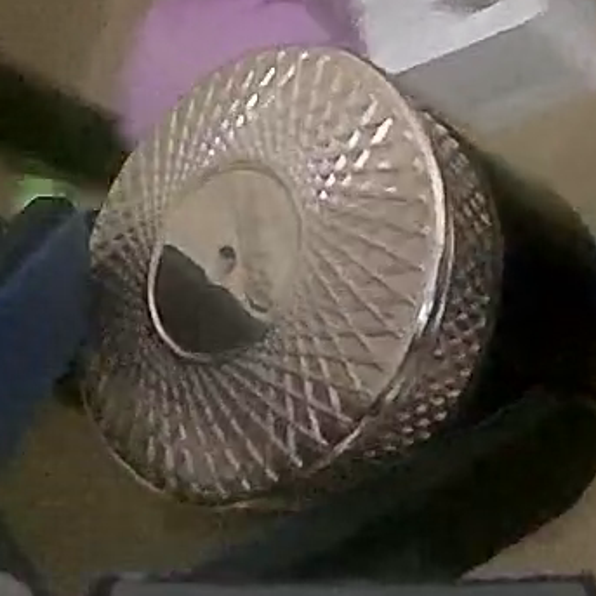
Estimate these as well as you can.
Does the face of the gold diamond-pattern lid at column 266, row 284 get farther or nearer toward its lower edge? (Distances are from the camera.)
Nearer
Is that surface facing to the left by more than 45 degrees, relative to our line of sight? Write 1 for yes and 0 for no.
0
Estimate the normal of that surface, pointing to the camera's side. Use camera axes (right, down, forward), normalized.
x=-0.50, y=-0.19, z=-0.85
